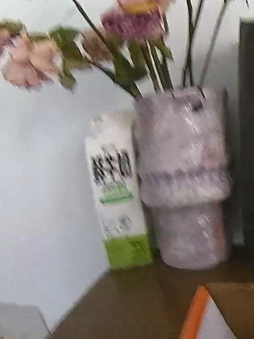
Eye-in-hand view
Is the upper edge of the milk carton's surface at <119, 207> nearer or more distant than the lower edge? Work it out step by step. Normal (right, down, forward): (-0.25, 0.13, -0.96)
Result: nearer
